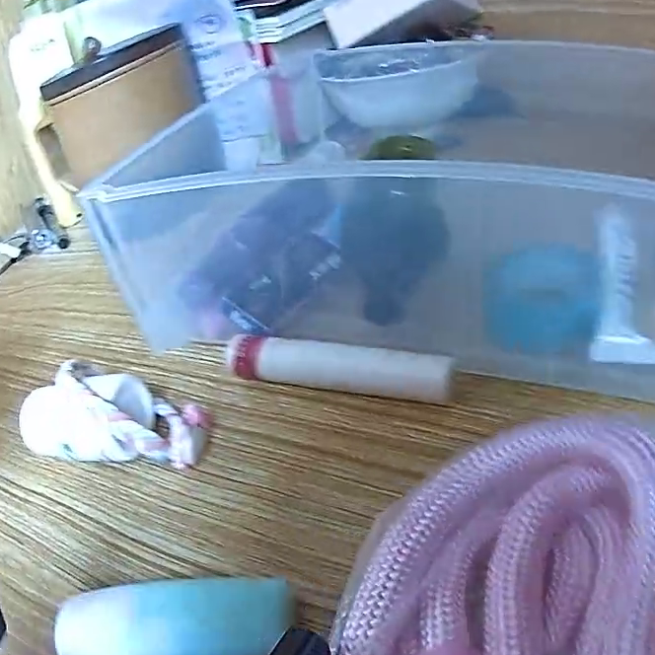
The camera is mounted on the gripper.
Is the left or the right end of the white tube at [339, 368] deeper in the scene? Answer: left
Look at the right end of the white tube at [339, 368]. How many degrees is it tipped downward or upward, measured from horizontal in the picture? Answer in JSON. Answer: {"direction": "down", "degrees": 7}
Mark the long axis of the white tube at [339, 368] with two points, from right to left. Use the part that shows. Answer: [452, 383] and [226, 355]
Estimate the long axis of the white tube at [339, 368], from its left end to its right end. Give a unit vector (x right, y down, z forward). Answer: x=0.87, y=0.09, z=-0.49
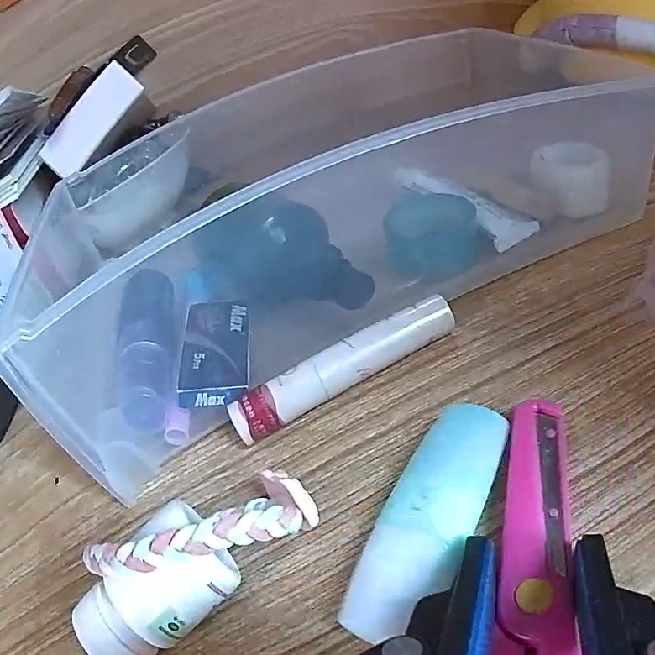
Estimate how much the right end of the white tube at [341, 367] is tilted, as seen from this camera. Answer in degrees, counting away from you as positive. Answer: 7
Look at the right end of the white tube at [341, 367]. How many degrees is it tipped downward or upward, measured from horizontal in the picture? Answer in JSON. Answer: {"direction": "up", "degrees": 30}
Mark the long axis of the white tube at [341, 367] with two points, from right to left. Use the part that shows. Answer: [450, 308] and [234, 430]
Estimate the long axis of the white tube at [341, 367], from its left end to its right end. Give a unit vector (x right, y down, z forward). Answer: x=0.88, y=-0.45, z=0.13
